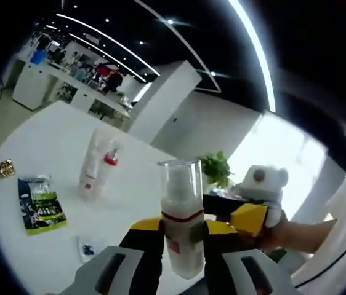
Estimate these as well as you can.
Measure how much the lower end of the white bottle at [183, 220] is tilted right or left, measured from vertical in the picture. right by 3°
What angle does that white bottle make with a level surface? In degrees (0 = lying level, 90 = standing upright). 51°
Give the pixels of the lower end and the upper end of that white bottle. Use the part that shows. [187, 278] and [180, 159]
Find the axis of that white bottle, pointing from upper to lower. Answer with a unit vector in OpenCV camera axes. (0.04, 1.00, -0.02)
